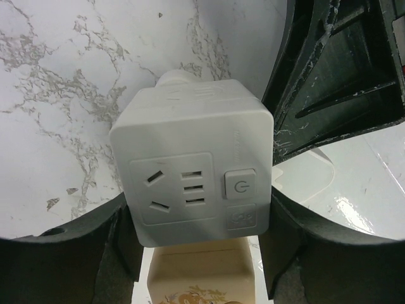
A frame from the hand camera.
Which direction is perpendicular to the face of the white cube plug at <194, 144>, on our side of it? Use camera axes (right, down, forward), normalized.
(0.08, 0.38, -0.92)
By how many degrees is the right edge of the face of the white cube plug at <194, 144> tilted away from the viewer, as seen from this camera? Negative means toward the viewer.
3
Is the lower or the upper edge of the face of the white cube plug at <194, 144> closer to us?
the upper edge
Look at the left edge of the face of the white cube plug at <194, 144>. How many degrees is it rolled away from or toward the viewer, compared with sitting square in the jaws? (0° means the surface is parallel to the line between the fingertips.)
6° toward the viewer
